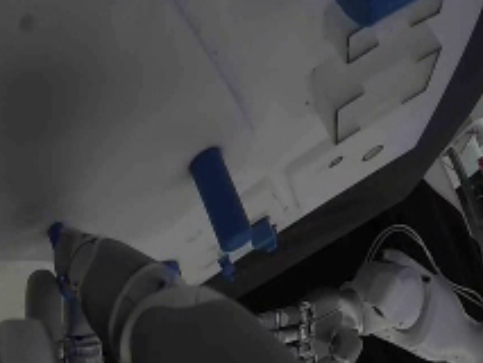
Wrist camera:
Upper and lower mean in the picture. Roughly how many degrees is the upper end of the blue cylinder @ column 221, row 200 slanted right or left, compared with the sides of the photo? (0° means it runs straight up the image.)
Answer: 22° left
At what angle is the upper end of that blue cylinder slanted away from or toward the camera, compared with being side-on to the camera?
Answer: 19° away
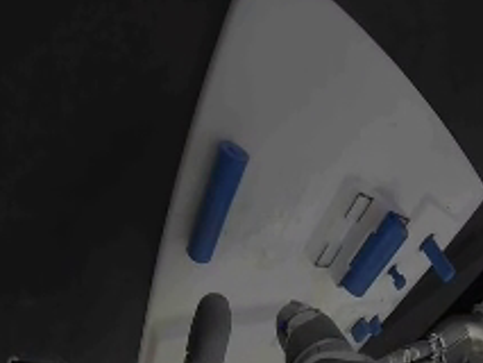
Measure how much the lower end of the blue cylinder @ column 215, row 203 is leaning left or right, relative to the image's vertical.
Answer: 20° left
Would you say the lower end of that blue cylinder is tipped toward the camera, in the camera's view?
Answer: No
